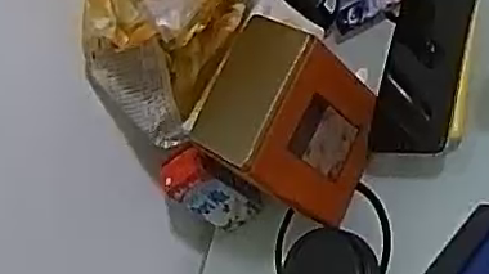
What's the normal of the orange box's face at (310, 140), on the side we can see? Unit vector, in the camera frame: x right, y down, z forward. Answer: [0.60, 0.29, -0.74]
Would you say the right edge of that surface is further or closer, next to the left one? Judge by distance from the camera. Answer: further
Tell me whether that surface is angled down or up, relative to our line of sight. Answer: down
